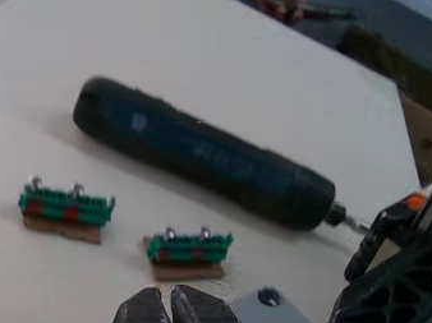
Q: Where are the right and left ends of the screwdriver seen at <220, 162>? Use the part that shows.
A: <368, 229> and <78, 98>
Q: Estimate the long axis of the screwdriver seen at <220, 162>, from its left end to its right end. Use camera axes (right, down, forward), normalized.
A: (0.88, 0.41, 0.22)
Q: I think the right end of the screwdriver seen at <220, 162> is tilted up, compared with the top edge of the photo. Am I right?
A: No.
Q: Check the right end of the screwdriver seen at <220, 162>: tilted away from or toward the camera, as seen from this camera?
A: Away.
